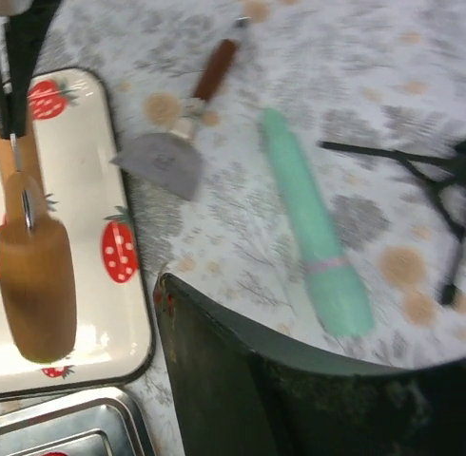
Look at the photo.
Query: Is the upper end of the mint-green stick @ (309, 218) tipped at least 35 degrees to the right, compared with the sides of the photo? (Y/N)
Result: N
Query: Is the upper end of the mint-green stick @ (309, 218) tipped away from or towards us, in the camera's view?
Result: away from us
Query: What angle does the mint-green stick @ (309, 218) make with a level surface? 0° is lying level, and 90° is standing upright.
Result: 4 degrees
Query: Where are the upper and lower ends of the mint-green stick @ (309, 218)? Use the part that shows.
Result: (271, 106) and (350, 337)
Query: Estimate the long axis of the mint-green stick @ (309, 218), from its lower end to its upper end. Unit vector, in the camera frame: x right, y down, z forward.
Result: x=-0.25, y=-0.94, z=0.23
